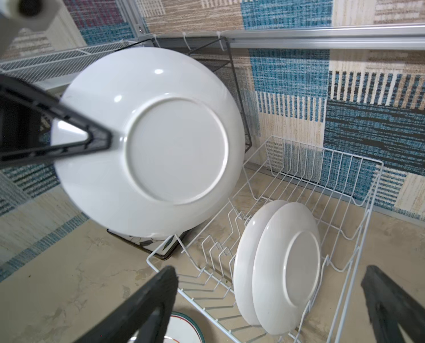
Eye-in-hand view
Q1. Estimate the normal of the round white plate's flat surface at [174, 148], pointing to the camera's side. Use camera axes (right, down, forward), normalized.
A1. (0.38, 0.15, -0.91)

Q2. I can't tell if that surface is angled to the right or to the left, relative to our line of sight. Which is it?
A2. to the right

